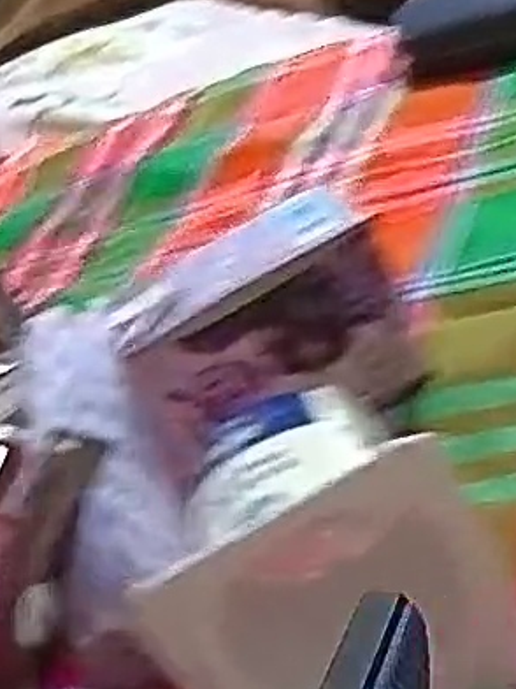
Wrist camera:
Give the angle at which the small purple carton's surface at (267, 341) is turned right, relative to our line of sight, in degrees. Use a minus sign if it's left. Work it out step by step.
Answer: Normal (right, down, forward): x=0.22, y=0.40, z=-0.89
Result: 14
